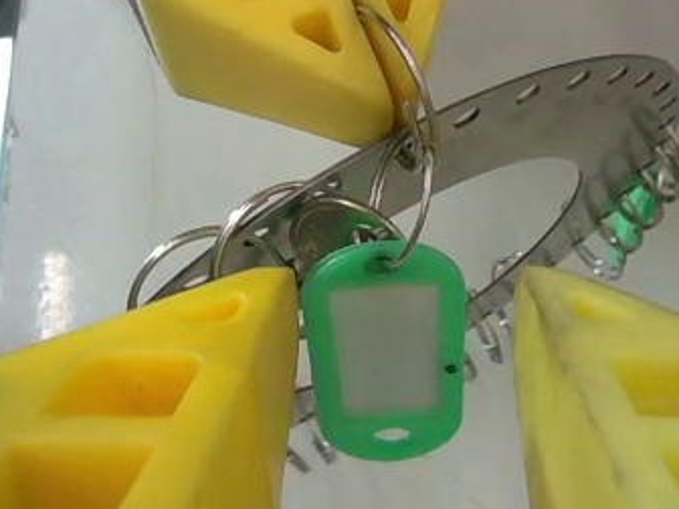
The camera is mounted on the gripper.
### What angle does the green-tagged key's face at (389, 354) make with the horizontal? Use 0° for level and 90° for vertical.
54°

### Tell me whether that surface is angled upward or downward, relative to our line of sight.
downward

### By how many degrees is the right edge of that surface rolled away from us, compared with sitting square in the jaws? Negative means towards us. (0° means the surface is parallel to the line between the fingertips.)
3

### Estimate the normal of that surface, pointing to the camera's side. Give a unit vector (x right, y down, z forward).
[-0.02, 0.56, -0.83]

